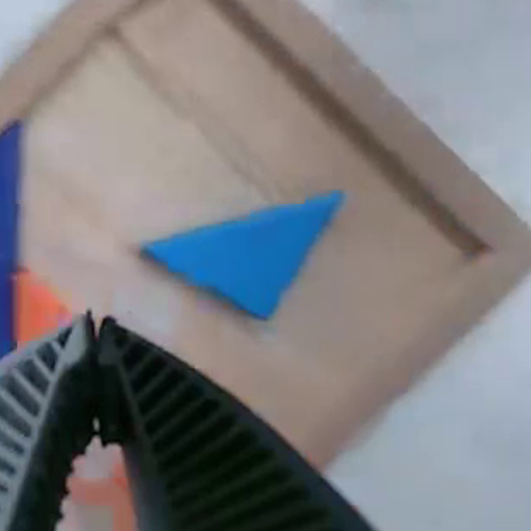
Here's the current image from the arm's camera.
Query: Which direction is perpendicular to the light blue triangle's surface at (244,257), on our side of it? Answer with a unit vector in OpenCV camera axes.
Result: [0.13, 0.22, -0.97]
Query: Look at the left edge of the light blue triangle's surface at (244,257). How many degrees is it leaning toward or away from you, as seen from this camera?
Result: 6 degrees toward.
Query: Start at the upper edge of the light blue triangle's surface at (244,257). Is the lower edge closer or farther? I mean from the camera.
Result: Farther.
